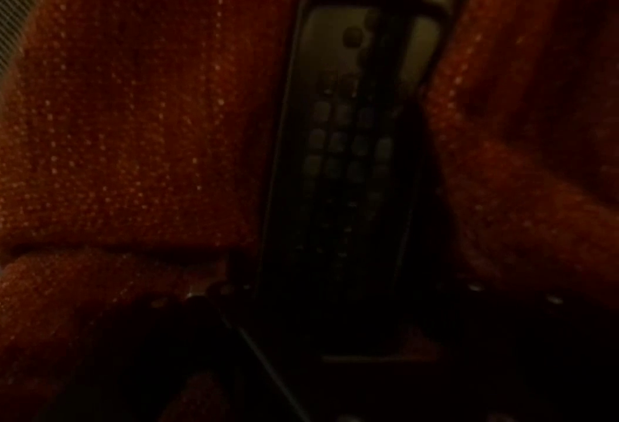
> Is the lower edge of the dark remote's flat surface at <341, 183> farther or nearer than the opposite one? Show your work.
Normal (right, down, forward): (0.05, 0.22, -0.97)
Result: farther
